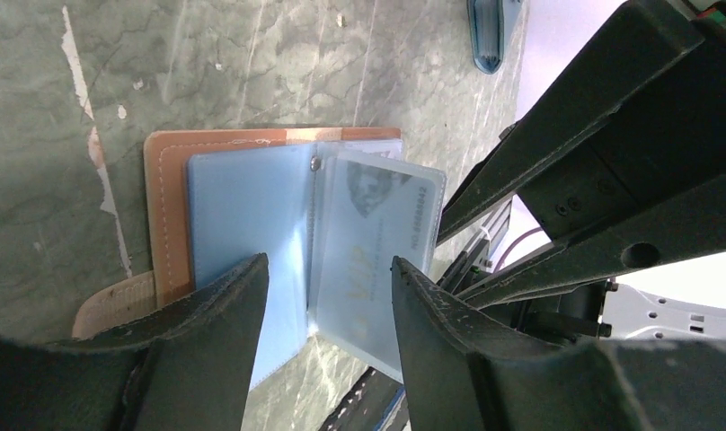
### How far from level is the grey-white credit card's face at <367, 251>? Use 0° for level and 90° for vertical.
83 degrees

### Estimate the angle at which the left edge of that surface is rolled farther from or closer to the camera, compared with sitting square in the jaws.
39 degrees farther from the camera

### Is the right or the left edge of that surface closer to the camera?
The right edge

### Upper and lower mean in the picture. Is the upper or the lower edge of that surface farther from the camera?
The lower edge

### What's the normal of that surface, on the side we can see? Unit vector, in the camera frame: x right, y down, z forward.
(-0.60, 0.17, -0.78)

